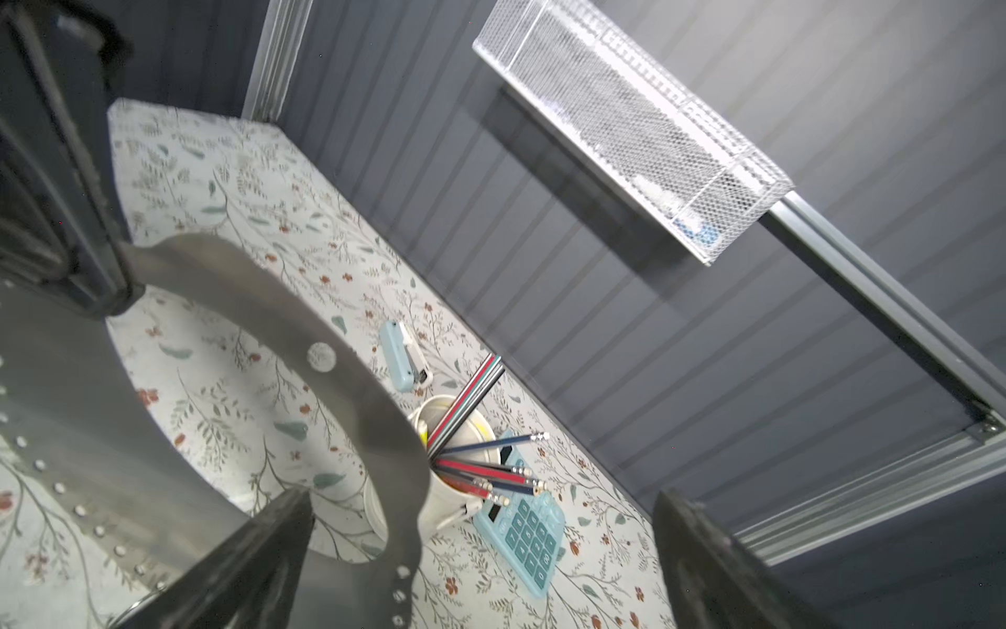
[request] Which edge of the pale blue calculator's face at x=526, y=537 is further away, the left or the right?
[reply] Right
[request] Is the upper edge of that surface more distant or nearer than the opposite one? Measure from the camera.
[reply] More distant
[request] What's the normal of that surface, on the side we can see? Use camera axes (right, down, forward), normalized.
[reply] x=0.67, y=-0.56, z=-0.49
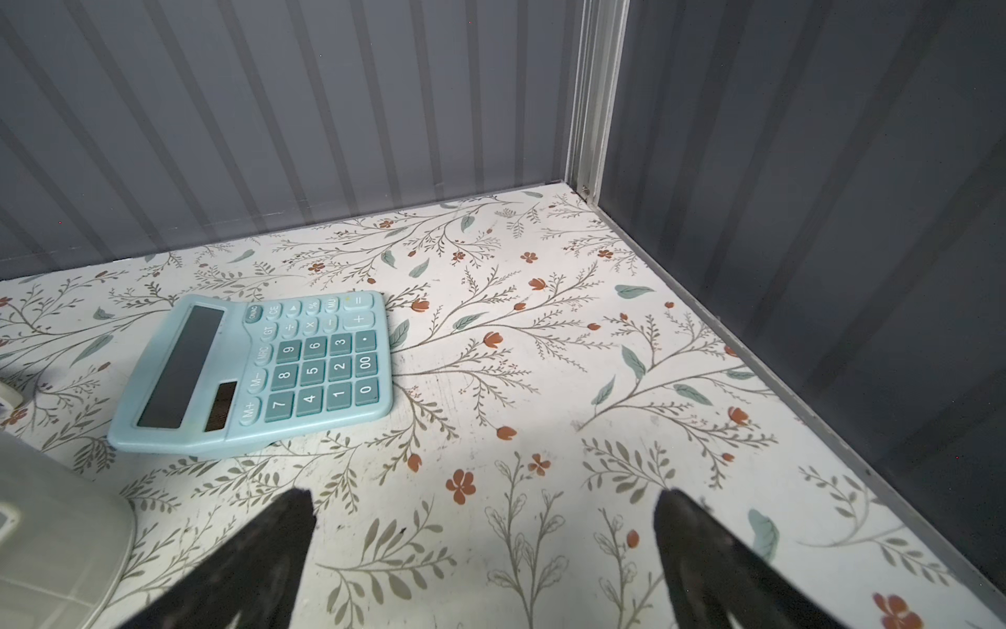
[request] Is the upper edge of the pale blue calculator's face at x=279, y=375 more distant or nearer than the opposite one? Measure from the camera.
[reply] More distant
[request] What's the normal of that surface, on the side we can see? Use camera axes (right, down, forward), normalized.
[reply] x=0.11, y=-0.74, z=-0.66
